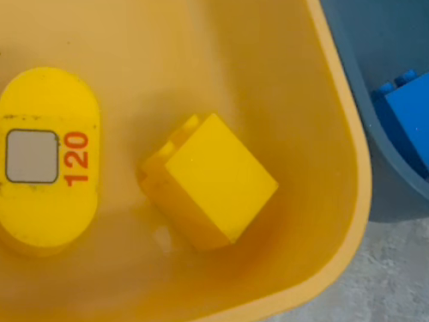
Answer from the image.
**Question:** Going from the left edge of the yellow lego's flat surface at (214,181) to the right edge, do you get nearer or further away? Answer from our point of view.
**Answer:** Further away

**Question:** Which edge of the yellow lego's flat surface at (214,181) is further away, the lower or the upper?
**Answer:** Upper

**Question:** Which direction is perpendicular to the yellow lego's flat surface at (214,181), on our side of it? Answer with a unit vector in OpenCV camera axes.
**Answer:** [0.41, -0.25, -0.88]

